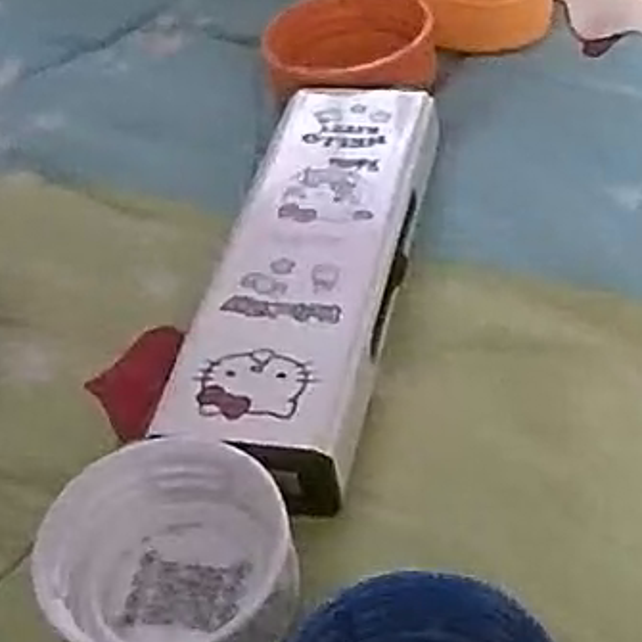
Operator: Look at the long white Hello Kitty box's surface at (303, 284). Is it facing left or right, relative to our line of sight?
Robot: left
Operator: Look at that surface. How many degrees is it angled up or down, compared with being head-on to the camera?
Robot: up by 47°
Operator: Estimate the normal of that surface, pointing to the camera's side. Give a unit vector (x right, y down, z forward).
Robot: [-0.13, -0.70, -0.70]
